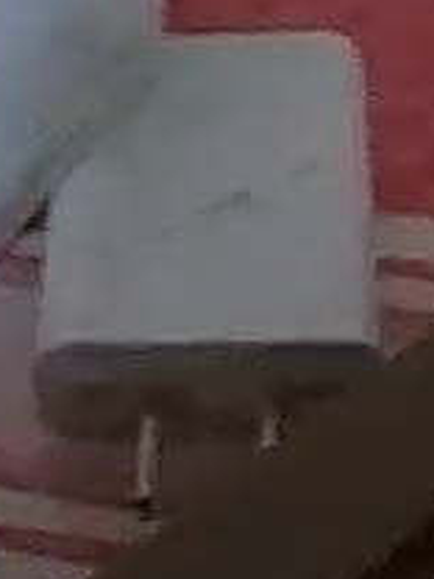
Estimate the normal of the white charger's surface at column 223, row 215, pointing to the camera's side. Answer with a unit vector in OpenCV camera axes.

[0.01, -0.56, -0.83]

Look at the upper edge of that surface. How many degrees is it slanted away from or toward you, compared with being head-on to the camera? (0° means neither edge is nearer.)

away from me by 37°

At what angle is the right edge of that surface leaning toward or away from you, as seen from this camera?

away from me by 1°

